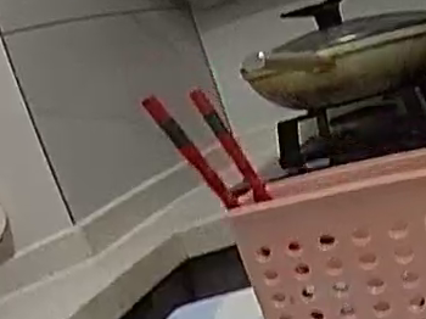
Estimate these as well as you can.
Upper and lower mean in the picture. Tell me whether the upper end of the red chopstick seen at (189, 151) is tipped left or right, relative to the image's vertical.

left

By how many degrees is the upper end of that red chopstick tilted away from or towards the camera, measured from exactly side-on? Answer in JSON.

{"direction": "away", "degrees": 8}

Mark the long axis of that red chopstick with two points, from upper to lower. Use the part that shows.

(145, 97) and (233, 206)

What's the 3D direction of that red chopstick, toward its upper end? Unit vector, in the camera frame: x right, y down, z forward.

[-0.61, -0.79, 0.10]

